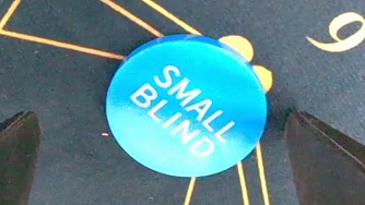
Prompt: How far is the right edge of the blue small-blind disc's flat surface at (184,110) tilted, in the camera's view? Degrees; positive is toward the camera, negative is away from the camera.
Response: 4

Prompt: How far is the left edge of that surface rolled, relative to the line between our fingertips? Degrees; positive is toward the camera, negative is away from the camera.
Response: -5

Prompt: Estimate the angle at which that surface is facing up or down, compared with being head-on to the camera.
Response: 31 degrees down

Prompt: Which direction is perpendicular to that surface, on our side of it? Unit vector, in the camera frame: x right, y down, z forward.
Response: x=-0.06, y=0.50, z=-0.86

